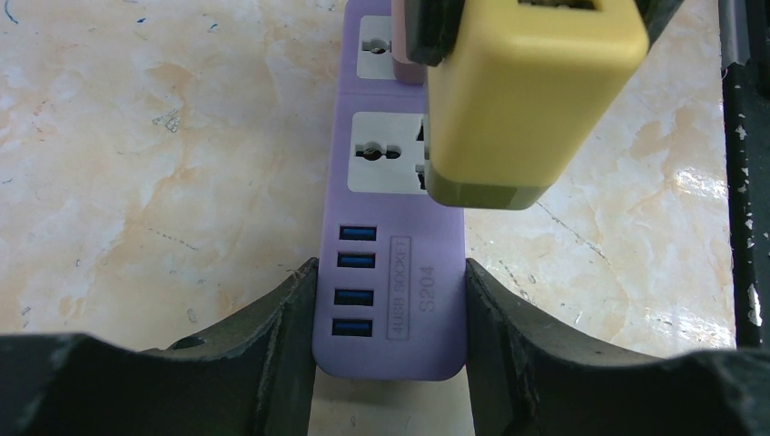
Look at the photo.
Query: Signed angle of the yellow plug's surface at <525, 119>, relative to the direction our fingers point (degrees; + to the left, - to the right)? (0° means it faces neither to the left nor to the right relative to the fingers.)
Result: 1
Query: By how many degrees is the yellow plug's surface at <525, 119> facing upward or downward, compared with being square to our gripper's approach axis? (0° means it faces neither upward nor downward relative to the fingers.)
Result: Down by 7 deg.
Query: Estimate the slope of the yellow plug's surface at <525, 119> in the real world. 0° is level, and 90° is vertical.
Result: 78 deg.
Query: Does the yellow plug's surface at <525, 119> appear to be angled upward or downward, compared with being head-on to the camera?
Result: Down.
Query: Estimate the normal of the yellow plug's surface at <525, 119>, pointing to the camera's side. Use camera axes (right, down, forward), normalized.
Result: (-0.03, 0.84, -0.54)
